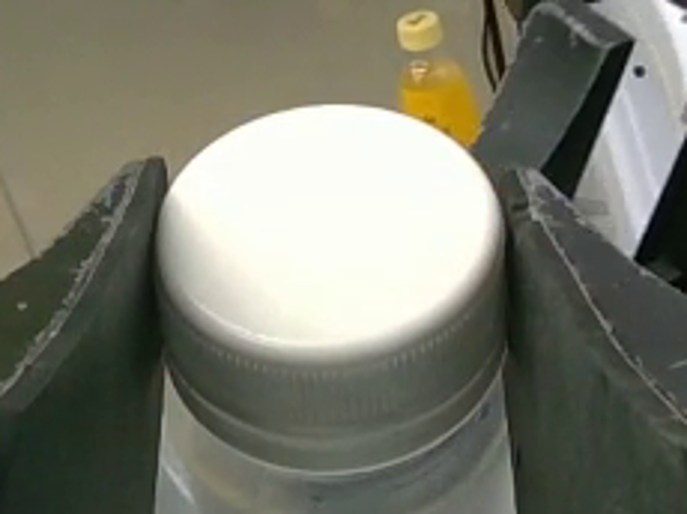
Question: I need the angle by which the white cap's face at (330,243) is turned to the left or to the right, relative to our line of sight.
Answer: left by 2°

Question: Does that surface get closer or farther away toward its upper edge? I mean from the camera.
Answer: farther away

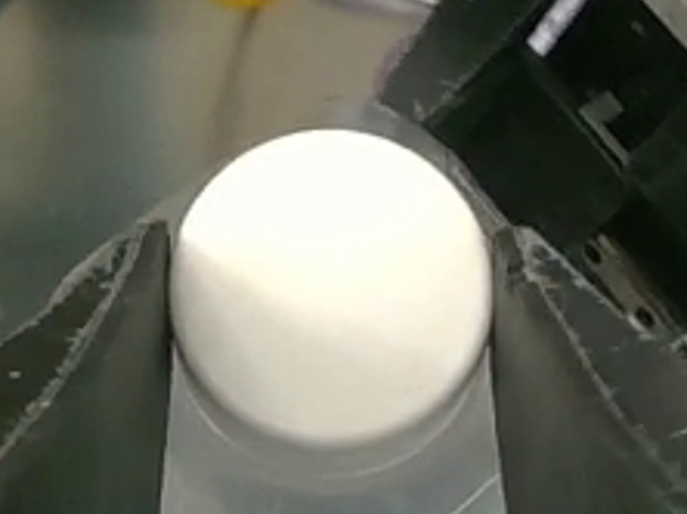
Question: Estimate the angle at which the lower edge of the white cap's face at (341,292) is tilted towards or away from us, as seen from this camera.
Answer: towards by 16°

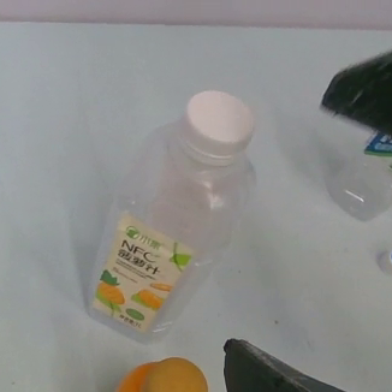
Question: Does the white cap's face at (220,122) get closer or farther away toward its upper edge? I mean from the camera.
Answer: farther away

